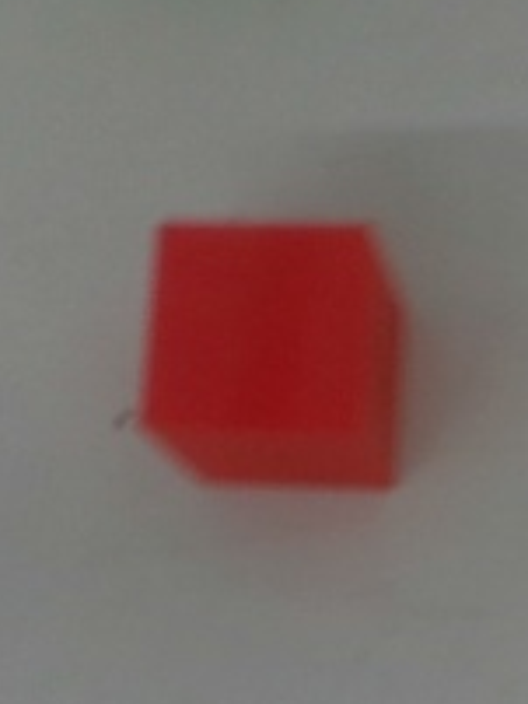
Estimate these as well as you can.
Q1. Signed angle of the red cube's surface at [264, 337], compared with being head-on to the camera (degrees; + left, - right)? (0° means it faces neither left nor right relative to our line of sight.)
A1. 7

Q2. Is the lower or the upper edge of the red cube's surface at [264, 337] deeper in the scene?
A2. The upper edge

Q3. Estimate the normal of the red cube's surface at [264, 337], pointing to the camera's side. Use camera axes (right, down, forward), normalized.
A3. (-0.12, -0.21, -0.97)

